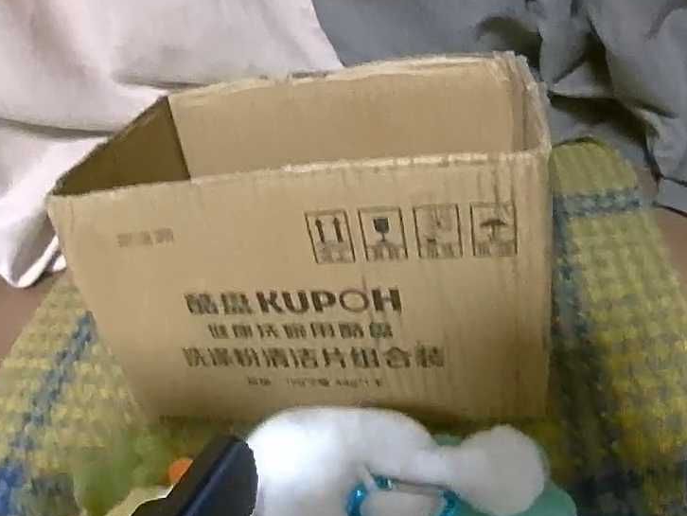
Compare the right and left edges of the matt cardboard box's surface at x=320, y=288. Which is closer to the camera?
the right edge
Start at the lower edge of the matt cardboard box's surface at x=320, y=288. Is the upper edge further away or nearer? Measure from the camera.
nearer
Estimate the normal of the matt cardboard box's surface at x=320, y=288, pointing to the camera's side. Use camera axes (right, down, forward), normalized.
(-0.20, 0.58, -0.79)
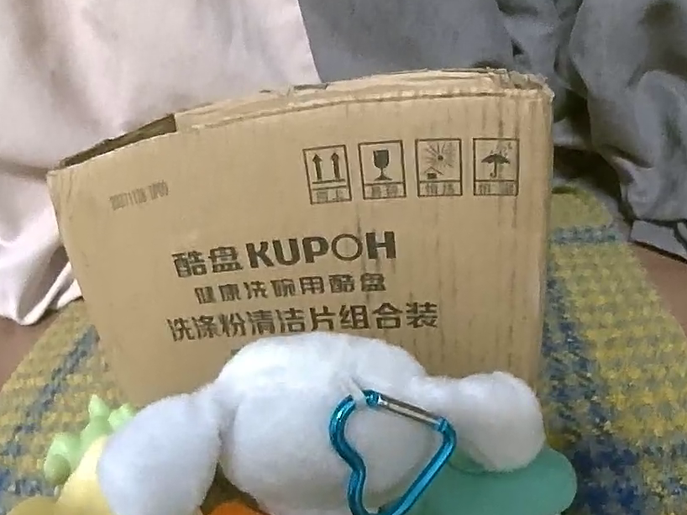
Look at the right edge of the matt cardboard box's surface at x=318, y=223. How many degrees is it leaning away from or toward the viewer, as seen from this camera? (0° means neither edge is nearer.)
toward the viewer by 15 degrees
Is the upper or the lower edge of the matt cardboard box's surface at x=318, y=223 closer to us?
the upper edge
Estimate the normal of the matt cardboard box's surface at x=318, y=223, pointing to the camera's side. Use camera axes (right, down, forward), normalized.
(-0.19, 0.43, -0.88)
